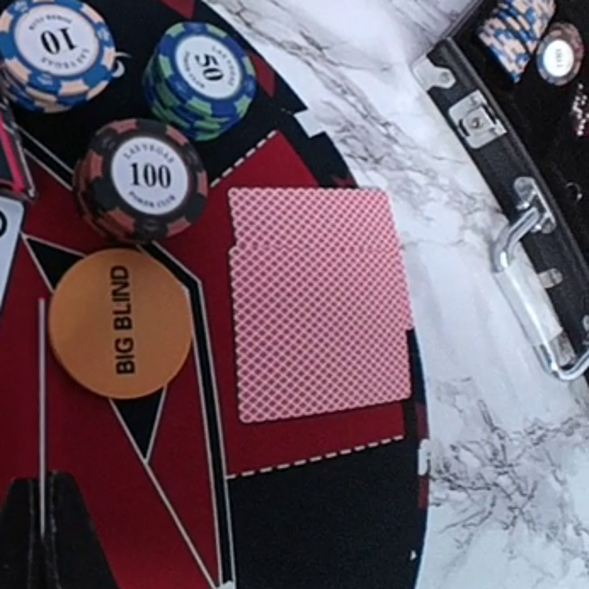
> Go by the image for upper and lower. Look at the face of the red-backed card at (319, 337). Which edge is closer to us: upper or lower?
lower
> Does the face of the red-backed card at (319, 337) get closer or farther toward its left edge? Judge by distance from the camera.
closer
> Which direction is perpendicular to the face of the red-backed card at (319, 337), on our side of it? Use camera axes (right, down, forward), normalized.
x=0.59, y=-0.19, z=-0.78
